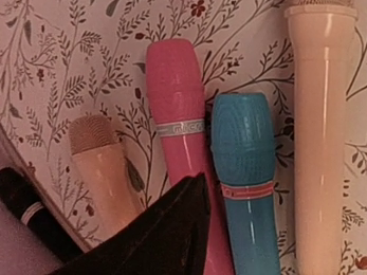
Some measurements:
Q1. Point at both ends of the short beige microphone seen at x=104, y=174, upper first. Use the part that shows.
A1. x=85, y=116 and x=128, y=231

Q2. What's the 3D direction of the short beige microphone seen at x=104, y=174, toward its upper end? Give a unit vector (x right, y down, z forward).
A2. x=-0.31, y=-0.95, z=-0.08

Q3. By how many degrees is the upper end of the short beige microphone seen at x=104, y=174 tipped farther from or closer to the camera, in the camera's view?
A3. 7° closer

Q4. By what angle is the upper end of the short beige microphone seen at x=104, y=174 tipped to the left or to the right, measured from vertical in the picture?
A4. 20° left

